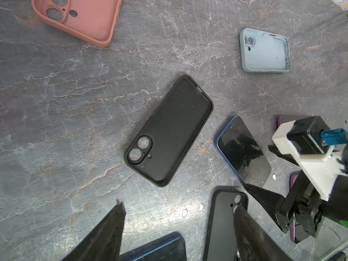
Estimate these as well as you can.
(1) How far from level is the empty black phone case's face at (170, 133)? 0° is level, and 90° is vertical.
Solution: 2 degrees
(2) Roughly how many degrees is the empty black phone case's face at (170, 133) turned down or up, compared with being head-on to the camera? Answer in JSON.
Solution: {"direction": "down", "degrees": 2}
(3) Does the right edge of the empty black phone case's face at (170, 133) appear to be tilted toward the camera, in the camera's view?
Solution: no
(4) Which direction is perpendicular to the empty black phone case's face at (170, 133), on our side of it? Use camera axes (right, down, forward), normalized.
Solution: x=0.41, y=0.01, z=-0.91
